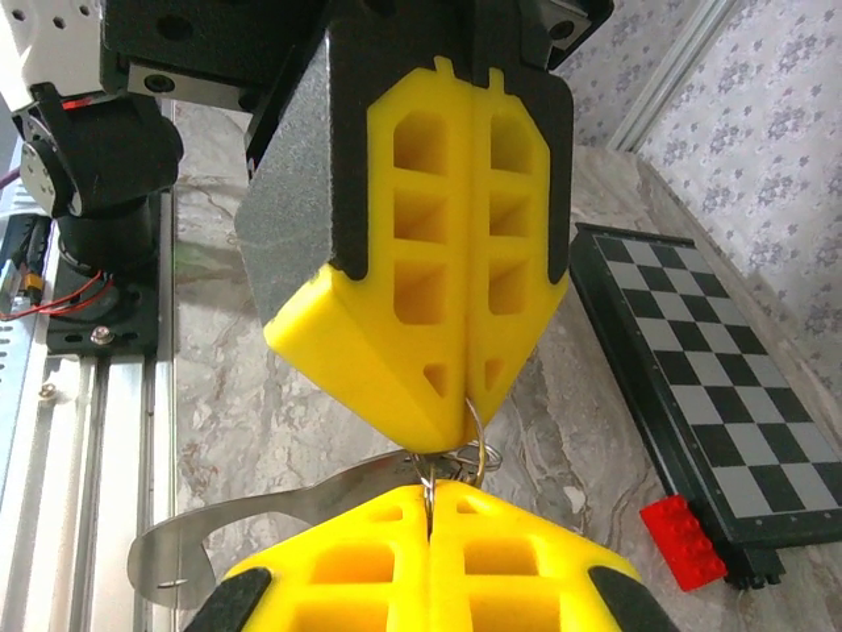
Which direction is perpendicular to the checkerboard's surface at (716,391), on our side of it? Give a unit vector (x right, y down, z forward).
[0.29, -0.62, -0.73]
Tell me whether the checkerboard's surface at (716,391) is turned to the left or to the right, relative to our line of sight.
To the right
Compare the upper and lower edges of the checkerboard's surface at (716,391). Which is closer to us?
The lower edge
